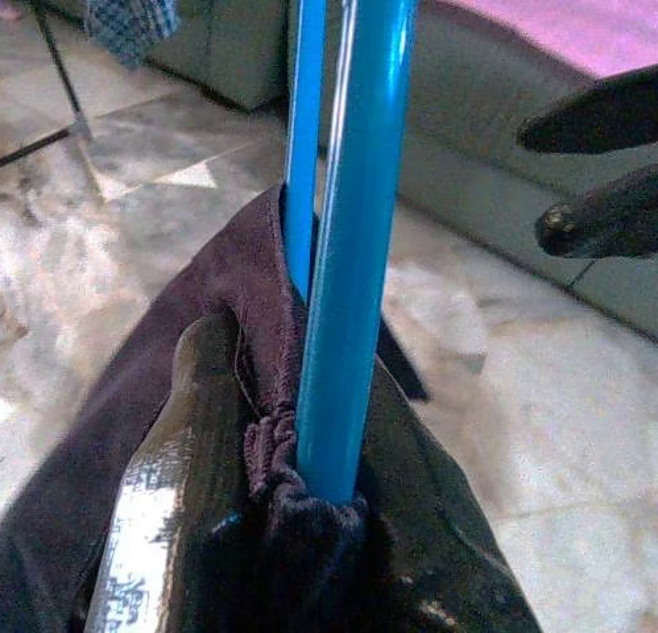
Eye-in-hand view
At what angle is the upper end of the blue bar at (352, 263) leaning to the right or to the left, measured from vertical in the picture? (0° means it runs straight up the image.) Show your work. Ends: upper (383, 0); lower (323, 500)
Result: Right by 7°.
